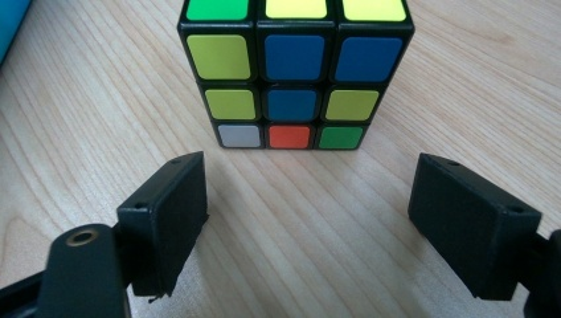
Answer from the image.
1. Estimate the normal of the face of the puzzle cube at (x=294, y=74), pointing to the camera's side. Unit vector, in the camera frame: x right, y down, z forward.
x=0.00, y=0.88, z=-0.48
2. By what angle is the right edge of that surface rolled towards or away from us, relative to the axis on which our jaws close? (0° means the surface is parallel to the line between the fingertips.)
0°
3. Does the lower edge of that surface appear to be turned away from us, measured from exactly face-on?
yes
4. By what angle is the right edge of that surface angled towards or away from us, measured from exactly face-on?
2° away
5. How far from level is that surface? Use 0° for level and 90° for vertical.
89°
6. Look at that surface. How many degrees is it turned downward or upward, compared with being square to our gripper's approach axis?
44° down
